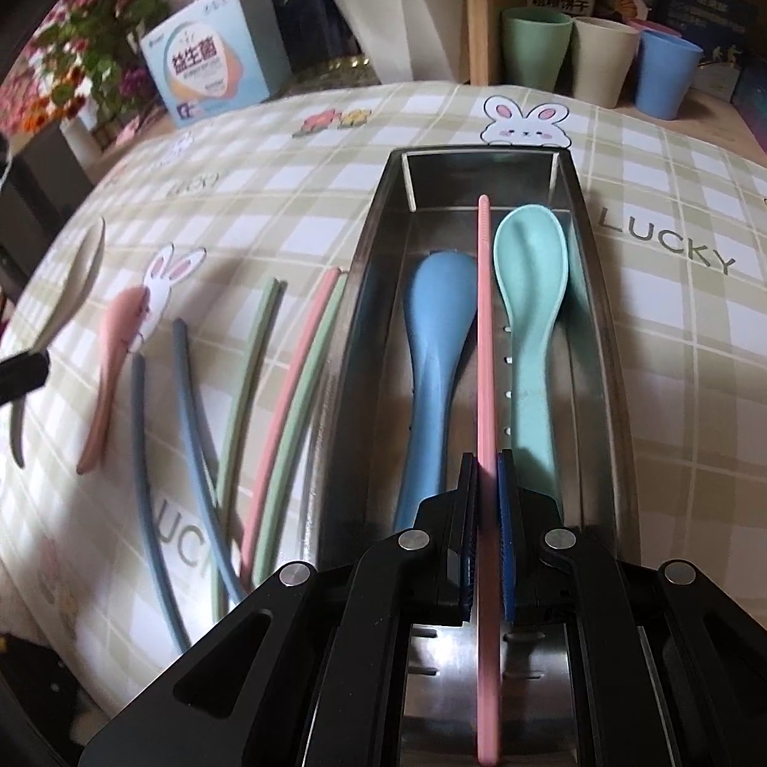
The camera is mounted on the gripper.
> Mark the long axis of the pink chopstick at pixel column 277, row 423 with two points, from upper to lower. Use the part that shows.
column 336, row 267 and column 243, row 585
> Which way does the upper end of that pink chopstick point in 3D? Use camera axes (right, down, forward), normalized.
x=0.23, y=-0.90, z=0.36
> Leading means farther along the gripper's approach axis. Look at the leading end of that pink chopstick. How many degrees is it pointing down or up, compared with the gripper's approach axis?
up by 49 degrees
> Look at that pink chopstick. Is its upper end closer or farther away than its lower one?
farther away
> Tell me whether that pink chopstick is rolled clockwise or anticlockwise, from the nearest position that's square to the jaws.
clockwise
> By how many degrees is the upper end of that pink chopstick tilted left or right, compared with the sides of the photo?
right by 16 degrees
